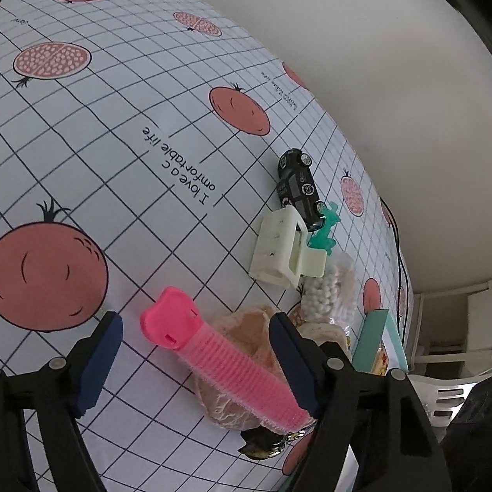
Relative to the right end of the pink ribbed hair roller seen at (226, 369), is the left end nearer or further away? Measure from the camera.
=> Nearer.
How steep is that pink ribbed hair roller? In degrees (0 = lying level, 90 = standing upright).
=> 15 deg.
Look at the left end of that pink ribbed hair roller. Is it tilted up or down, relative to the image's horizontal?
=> Up.
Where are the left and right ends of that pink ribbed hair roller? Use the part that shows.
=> (152, 301) and (305, 429)
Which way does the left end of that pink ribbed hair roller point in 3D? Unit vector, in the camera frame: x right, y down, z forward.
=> (-0.72, -0.69, -0.08)
